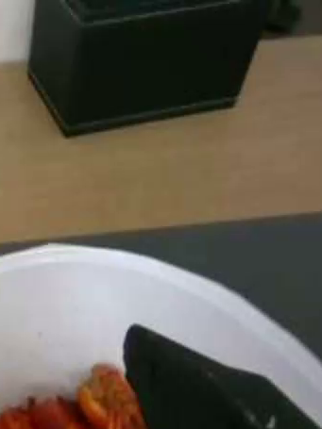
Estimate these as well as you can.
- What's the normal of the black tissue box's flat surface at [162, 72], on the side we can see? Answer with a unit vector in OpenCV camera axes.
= x=0.49, y=0.62, z=-0.61
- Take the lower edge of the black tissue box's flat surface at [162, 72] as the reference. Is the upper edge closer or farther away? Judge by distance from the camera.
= Closer
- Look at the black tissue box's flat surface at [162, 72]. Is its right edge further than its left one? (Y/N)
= Y
